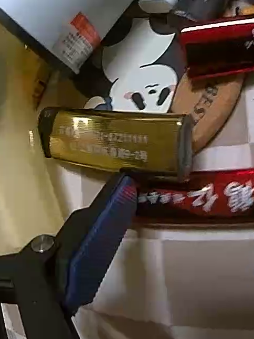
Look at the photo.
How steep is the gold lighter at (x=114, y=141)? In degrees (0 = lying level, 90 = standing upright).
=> 1 degree
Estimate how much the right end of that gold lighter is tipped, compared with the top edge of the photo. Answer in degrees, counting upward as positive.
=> -6
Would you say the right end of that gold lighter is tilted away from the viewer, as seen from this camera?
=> no
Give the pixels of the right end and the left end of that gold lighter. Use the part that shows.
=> (x=193, y=148) and (x=37, y=132)
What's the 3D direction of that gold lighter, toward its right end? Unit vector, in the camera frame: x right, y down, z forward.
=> [0.81, 0.10, -0.57]
